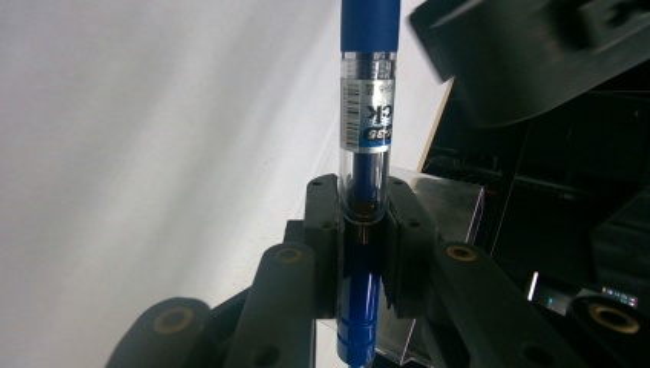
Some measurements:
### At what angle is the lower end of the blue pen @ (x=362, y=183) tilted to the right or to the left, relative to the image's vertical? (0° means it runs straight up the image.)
3 degrees left

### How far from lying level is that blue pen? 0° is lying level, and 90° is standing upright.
5 degrees

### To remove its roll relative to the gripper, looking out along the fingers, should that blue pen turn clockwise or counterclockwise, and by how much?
0 degrees

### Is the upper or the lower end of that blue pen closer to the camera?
upper

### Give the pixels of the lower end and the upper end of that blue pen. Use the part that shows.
(x=353, y=366) and (x=371, y=0)

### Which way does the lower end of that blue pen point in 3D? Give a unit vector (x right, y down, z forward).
x=-0.01, y=0.96, z=0.27

